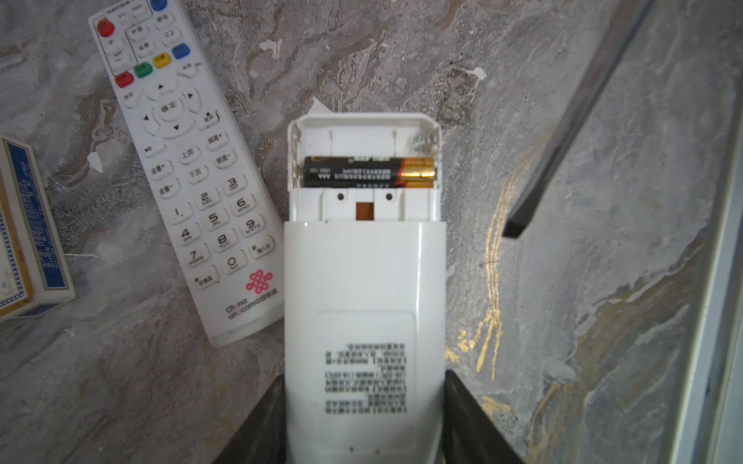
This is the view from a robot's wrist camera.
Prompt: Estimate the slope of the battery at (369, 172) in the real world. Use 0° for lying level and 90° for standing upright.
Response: 0 degrees

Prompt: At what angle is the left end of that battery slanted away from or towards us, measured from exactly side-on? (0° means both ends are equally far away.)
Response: 1 degree towards us

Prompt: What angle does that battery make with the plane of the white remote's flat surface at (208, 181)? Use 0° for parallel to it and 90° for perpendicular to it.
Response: 2 degrees

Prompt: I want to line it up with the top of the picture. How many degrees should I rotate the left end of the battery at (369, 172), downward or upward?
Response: 0 degrees

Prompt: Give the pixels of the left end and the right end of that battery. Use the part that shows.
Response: (302, 173) and (436, 172)

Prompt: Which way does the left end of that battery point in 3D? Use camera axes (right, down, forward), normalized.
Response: (-1.00, 0.01, -0.03)

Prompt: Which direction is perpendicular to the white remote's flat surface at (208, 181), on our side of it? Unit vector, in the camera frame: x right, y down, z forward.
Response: (0.00, -0.18, -0.98)

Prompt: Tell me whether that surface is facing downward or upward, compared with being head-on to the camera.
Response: Upward

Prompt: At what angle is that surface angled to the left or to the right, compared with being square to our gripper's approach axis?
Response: 3 degrees to the left

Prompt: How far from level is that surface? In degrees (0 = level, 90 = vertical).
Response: 2 degrees

